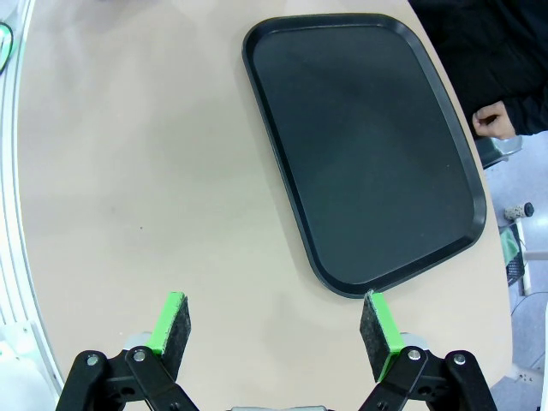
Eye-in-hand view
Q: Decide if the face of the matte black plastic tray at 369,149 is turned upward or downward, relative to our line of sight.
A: up
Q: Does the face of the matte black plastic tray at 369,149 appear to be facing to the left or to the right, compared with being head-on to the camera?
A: right
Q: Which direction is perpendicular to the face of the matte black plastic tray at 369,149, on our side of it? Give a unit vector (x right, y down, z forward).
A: x=0.15, y=-0.14, z=-0.98
